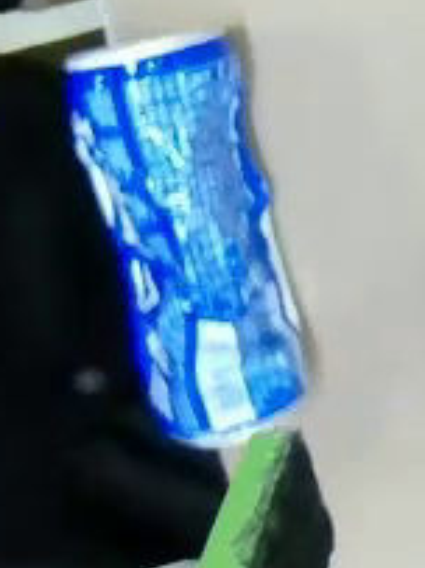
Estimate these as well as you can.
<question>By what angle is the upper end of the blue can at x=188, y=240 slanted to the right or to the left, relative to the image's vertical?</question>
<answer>14° left.</answer>
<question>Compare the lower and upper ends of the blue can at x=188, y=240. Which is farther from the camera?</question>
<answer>Lower.</answer>
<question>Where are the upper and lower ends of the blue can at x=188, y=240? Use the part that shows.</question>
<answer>x=143, y=39 and x=242, y=438</answer>
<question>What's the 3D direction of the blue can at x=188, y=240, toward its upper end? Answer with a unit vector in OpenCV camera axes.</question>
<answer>(-0.23, -0.91, -0.35)</answer>
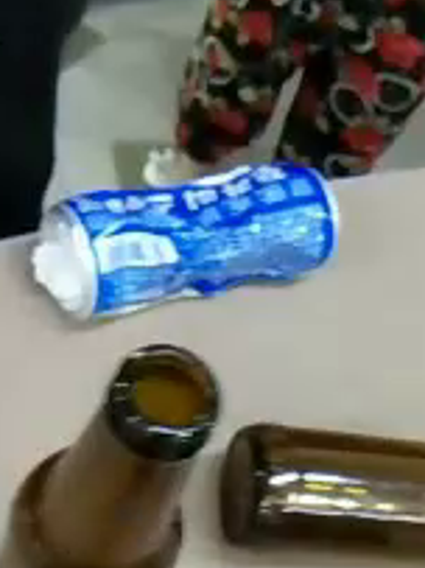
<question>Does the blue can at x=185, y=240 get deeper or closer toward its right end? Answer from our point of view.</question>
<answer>Deeper.</answer>
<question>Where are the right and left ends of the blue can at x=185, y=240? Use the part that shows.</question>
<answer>x=338, y=216 and x=34, y=270</answer>
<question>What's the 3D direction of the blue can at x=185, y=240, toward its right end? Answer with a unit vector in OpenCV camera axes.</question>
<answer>(0.88, -0.17, 0.45)</answer>
